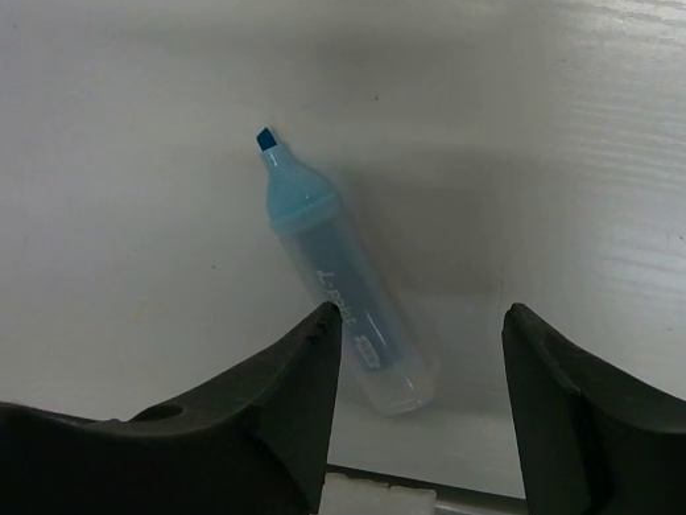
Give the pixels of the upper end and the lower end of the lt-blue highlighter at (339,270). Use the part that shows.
(262,130) and (416,409)

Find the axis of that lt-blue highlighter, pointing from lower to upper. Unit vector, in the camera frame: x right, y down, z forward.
[-0.47, -0.86, -0.21]

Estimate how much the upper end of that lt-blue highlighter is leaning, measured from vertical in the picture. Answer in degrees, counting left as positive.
29

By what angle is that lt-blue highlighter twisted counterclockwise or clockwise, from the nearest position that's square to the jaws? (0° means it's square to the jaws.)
Counterclockwise by 29 degrees

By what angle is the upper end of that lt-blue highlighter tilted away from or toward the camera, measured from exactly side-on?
Toward the camera by 14 degrees

